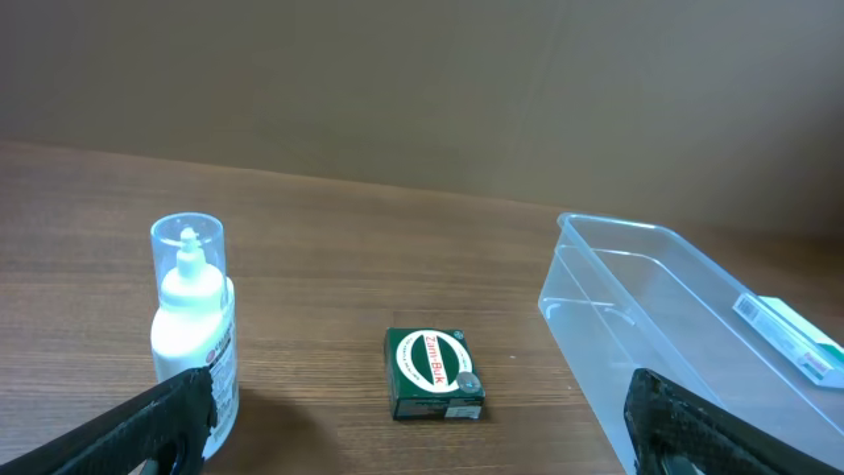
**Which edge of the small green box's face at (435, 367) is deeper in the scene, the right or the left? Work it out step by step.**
Normal (right, down, forward): [0.18, -0.81, -0.55]
Result: the right edge

